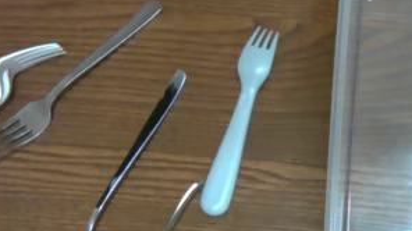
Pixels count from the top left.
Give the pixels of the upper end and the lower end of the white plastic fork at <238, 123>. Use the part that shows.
<266, 28> and <212, 215>
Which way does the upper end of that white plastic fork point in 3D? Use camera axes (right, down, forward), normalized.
(0.30, -0.90, 0.32)
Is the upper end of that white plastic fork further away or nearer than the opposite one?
Further away.
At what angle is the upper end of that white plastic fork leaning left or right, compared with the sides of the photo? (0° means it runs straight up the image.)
16° right.
